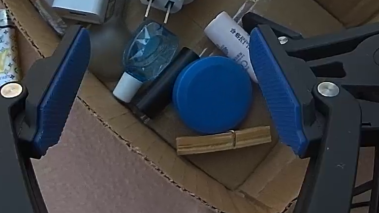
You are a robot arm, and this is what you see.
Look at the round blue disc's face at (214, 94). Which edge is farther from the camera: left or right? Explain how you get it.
Normal (right, down, forward): [0.29, 0.13, -0.95]
Result: Right
